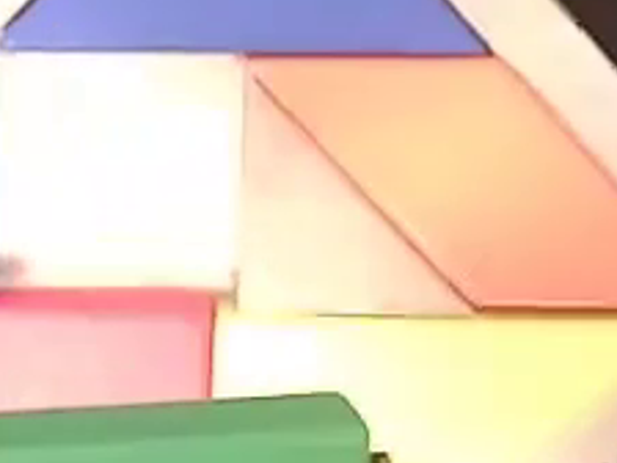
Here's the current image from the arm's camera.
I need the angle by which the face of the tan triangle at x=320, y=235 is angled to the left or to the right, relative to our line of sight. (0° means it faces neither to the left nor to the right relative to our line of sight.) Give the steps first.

Normal (right, down, forward): (0.12, 0.27, -0.96)
Result: 8° to the right

